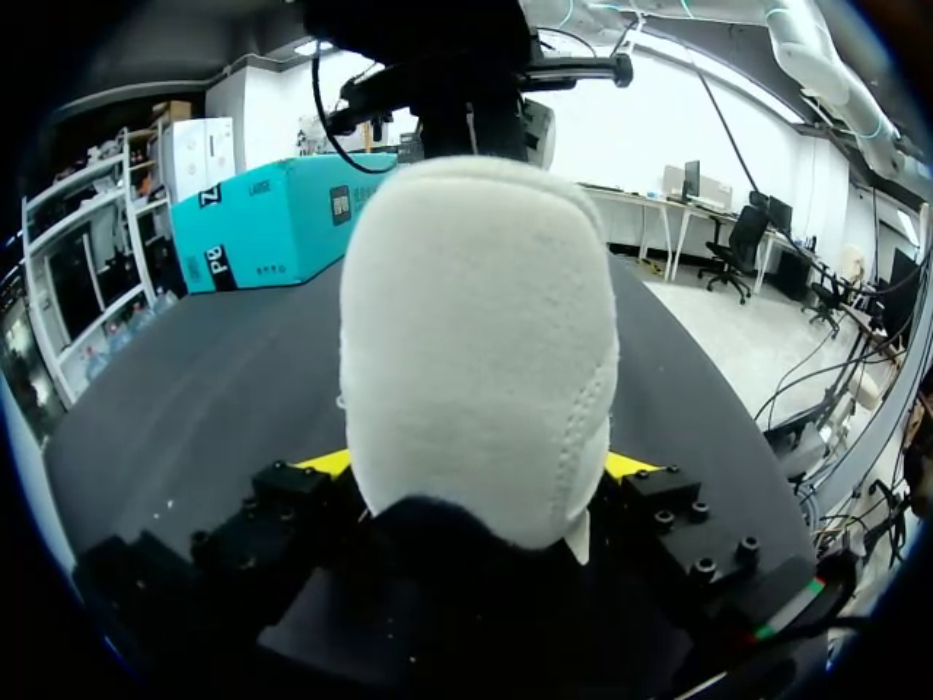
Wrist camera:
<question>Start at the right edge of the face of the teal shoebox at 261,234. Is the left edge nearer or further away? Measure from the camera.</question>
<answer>further away</answer>
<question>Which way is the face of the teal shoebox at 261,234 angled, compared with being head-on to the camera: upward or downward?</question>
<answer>down</answer>
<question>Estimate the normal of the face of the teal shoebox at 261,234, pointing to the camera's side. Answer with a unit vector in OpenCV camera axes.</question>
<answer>[-0.09, 0.58, -0.81]</answer>
